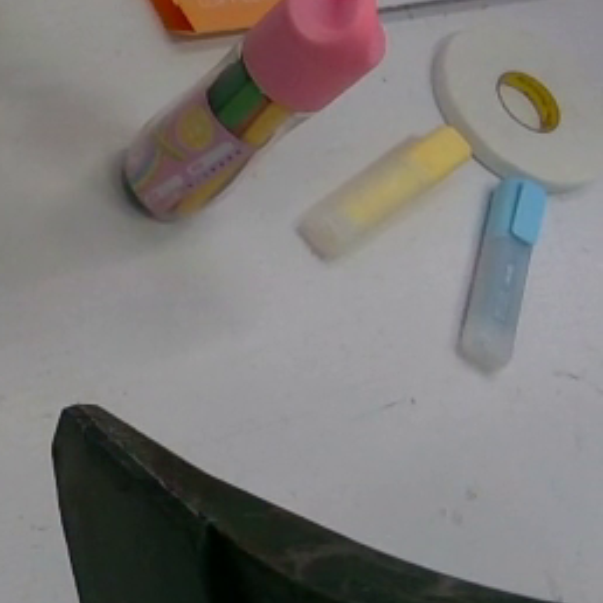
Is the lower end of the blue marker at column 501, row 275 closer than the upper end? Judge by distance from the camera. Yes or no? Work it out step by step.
Ends: lower column 480, row 369; upper column 521, row 178
Axis, upper to lower (right, down, forward): x=-0.23, y=0.79, z=-0.56
Result: Yes
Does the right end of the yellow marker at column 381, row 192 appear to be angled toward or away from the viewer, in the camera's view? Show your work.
Ends: right column 460, row 137; left column 308, row 244
Axis, left to right (right, down, forward): x=0.61, y=-0.49, z=0.63
Result: Away
